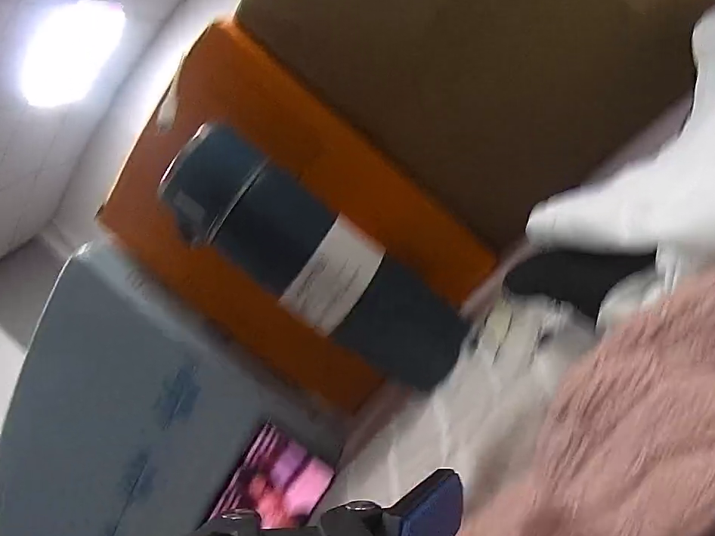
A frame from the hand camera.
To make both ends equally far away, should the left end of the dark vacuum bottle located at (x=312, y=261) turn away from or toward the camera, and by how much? Turn it 5° away from the camera.
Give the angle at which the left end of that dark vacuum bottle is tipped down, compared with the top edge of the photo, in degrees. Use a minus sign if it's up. -37
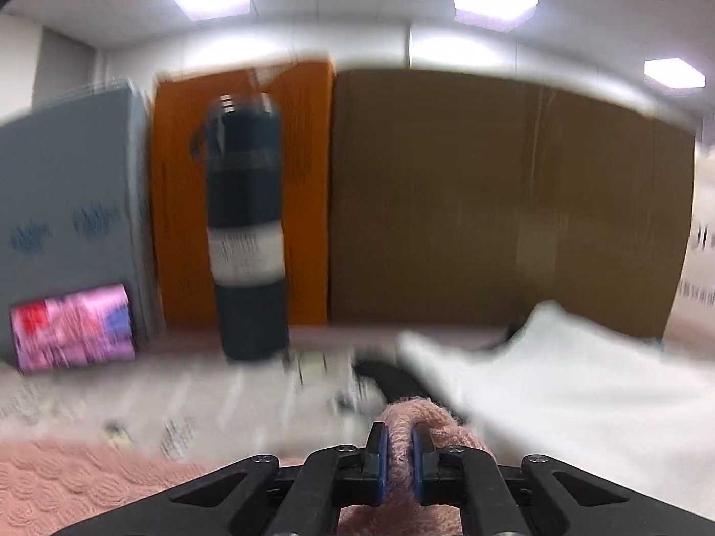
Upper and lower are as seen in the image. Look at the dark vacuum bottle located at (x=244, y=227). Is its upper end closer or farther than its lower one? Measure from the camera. Closer.
